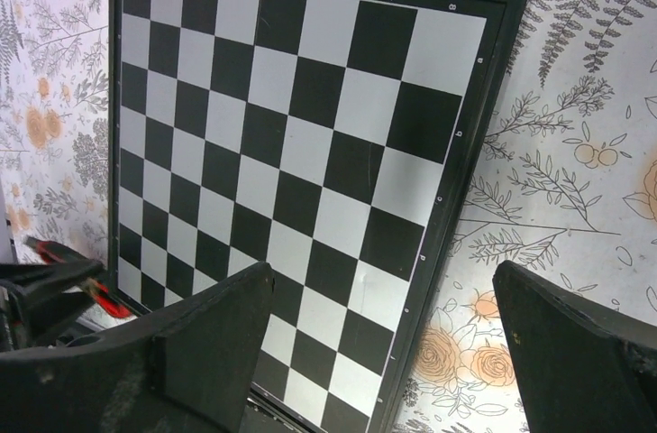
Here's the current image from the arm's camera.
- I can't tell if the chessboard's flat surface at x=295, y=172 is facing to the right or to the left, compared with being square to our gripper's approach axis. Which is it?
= to the left
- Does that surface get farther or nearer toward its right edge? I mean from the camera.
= nearer
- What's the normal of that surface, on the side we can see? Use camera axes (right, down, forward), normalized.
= (-0.57, 0.18, -0.80)
